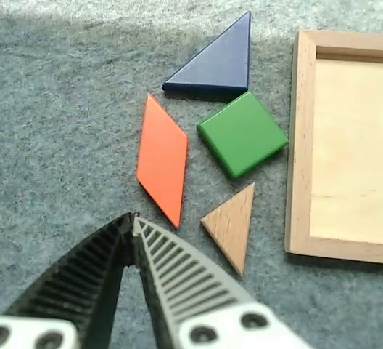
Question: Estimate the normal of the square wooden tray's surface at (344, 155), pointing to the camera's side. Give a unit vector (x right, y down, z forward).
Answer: [0.07, -0.15, -0.99]

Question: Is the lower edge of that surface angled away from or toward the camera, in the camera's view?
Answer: toward the camera

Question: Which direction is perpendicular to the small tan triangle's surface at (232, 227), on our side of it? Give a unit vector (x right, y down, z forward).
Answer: [0.06, -0.16, -0.99]

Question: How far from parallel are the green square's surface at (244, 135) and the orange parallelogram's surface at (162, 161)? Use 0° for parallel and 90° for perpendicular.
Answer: 1 deg

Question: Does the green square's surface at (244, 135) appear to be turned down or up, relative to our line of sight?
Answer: up

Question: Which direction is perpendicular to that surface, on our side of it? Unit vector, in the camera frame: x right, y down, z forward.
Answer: [0.05, -0.16, -0.99]

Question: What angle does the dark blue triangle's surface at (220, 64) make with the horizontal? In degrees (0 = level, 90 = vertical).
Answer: 1 deg

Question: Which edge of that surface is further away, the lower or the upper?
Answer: the upper edge

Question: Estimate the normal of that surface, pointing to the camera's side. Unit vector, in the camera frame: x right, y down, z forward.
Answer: [0.05, -0.15, -0.99]

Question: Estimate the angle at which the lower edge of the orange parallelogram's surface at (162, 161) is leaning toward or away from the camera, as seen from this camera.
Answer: 11 deg toward the camera

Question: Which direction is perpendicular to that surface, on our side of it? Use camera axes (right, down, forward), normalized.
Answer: [0.04, -0.15, -0.99]

